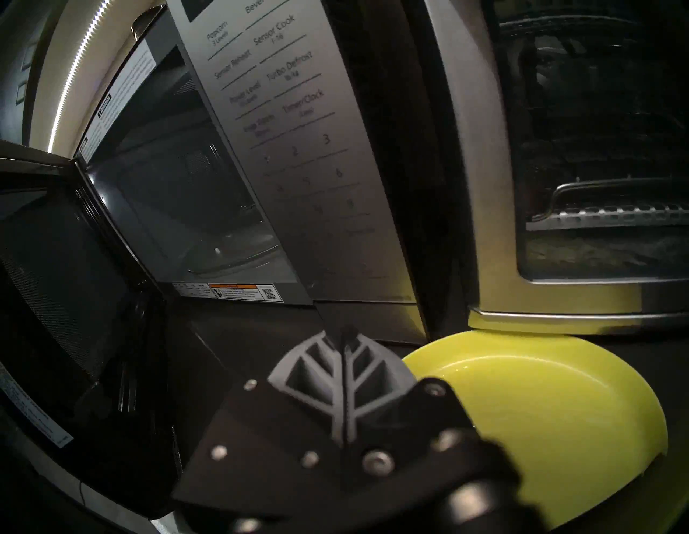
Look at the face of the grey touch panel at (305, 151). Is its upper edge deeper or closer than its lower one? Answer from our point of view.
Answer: closer
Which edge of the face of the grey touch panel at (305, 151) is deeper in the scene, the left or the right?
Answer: left
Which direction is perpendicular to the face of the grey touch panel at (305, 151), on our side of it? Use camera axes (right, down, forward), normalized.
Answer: (-0.39, 0.60, -0.70)
